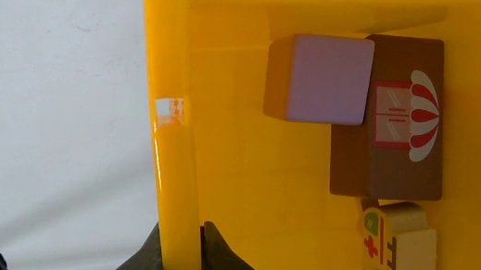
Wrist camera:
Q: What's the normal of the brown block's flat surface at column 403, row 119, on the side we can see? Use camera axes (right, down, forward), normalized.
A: (0.29, 0.08, -0.95)
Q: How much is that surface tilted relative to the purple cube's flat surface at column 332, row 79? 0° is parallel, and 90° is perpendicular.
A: 7 degrees.
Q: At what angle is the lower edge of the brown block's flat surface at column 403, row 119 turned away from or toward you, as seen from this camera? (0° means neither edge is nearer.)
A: 5 degrees away.
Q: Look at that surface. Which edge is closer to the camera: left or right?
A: Left.
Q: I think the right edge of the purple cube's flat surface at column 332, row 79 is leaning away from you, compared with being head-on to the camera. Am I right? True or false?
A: True.
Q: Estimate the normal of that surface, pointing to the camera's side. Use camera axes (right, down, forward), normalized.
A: (0.23, 0.18, -0.96)
